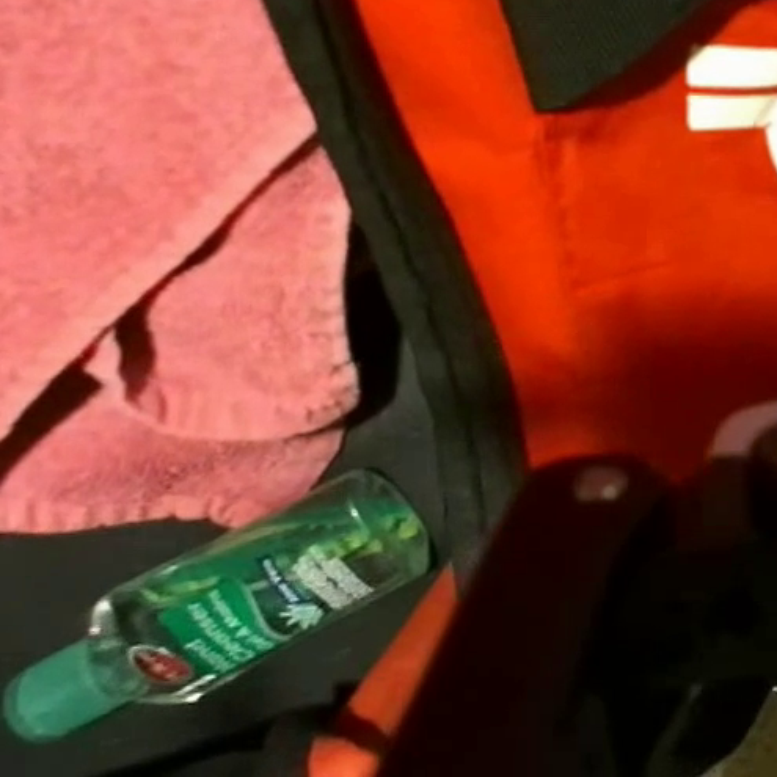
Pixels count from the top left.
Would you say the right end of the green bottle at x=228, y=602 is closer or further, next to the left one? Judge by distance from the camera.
Closer
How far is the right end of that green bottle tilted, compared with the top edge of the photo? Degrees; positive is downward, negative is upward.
-29
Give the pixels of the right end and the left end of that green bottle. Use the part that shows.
x=410, y=503 and x=7, y=723
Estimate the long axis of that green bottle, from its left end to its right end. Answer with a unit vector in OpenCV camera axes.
x=0.76, y=-0.45, z=-0.46
